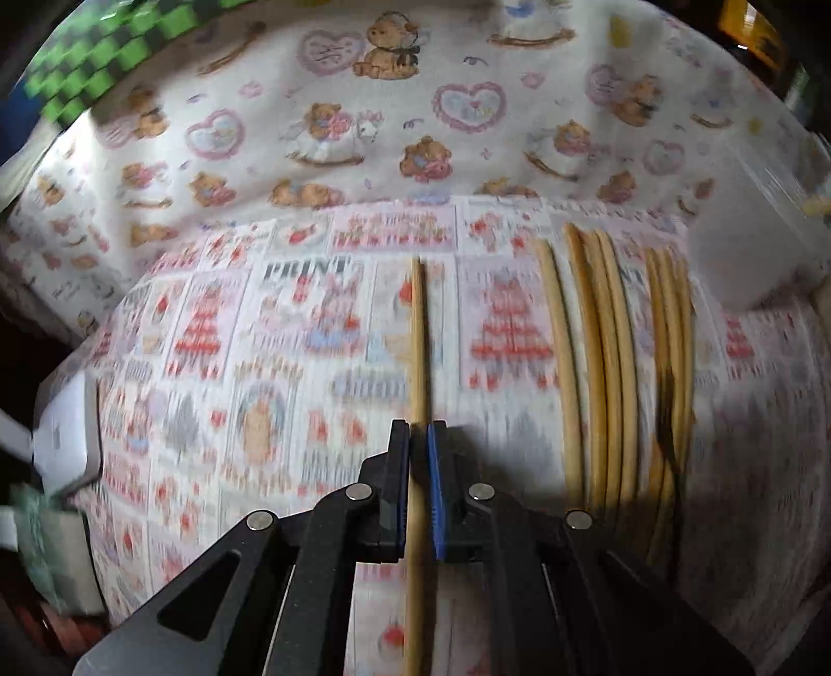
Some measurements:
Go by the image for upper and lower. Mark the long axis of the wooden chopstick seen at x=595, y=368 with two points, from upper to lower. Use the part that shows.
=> x=569, y=222 and x=595, y=515
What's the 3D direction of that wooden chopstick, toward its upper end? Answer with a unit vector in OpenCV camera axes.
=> [0.09, -0.92, 0.38]
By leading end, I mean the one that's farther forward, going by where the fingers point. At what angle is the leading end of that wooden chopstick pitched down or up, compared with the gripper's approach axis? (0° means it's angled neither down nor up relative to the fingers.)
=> 54 deg up
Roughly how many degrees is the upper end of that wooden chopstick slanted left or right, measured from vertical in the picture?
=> 5 deg left
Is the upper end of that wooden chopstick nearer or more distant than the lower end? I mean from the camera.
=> more distant
